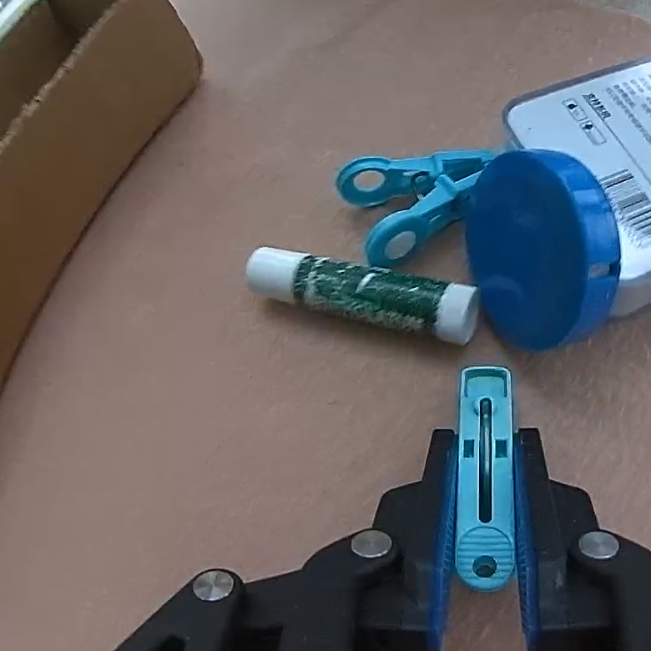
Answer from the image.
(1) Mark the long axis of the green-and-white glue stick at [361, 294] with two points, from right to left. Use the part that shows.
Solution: [478, 320] and [244, 267]
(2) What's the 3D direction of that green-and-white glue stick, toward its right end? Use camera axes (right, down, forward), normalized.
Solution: (0.86, 0.22, -0.46)
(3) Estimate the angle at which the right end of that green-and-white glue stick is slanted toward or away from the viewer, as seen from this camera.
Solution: toward by 26 degrees
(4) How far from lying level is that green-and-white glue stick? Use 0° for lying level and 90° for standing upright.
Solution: 0 degrees
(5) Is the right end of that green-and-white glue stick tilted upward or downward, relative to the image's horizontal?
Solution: down
